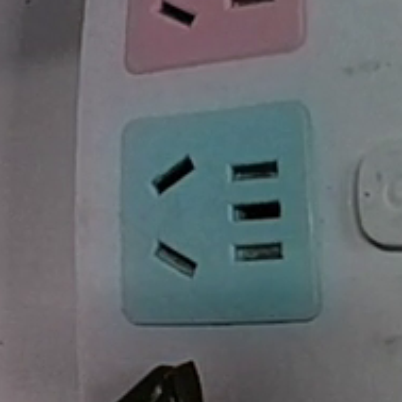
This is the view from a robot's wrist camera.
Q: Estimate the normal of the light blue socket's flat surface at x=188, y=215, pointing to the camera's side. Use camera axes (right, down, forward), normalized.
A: [-0.44, -0.13, -0.89]
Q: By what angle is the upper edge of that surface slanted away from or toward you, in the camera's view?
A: away from me by 7°
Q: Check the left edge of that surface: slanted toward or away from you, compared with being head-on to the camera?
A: away from me
